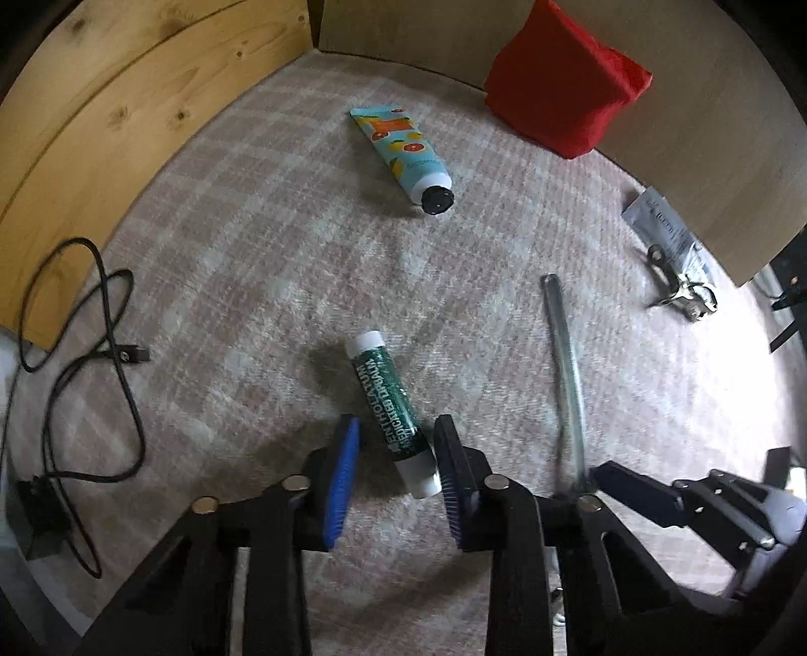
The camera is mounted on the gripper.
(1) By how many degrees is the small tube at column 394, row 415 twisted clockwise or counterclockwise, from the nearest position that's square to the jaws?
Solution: counterclockwise by 26°
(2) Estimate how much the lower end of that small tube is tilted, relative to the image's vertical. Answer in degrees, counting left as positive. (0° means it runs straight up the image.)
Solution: -24
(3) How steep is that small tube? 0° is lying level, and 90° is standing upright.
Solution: 2°
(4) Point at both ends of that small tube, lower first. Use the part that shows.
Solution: column 430, row 496 and column 360, row 334
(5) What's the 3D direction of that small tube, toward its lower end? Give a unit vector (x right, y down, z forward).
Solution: [0.40, 0.90, -0.18]
